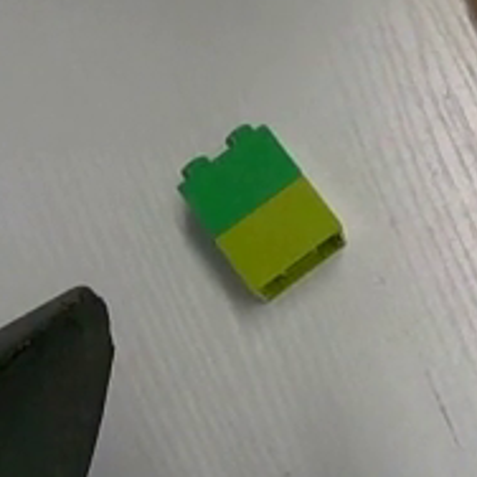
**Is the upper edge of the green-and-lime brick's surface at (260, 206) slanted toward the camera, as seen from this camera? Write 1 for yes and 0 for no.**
0

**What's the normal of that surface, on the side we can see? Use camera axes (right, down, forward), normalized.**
x=-0.15, y=-0.16, z=-0.98

